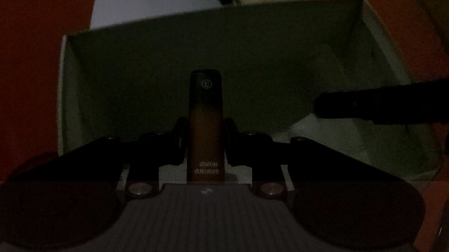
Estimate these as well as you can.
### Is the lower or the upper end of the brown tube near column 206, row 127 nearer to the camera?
The lower end

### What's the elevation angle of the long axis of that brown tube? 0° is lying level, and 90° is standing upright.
7°

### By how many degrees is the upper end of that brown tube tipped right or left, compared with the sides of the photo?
0°

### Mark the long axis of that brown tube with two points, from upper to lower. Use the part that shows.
column 206, row 69 and column 206, row 184

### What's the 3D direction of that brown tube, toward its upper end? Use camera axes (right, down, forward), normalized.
[-0.04, -0.92, 0.39]

